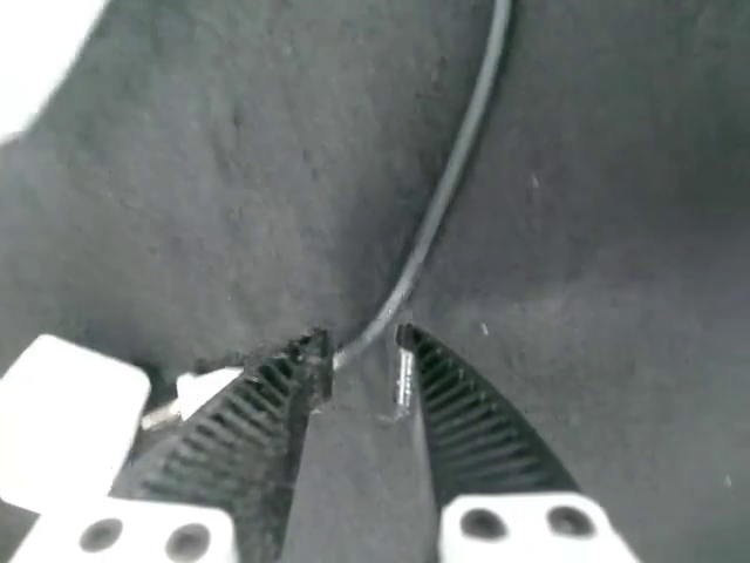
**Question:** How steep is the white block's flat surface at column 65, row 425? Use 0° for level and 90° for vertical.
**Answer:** 12 degrees

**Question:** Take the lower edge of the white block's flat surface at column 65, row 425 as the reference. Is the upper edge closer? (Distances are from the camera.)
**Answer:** yep

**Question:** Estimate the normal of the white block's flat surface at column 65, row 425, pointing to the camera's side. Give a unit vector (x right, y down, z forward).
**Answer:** [0.16, 0.40, -0.90]

